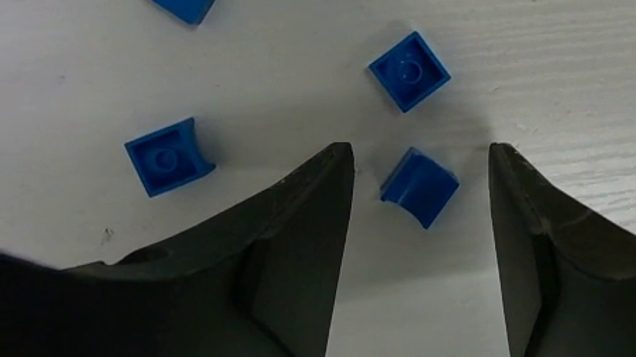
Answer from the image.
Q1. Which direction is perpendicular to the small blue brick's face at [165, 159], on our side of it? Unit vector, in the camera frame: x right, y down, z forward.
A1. x=-0.01, y=0.21, z=-0.98

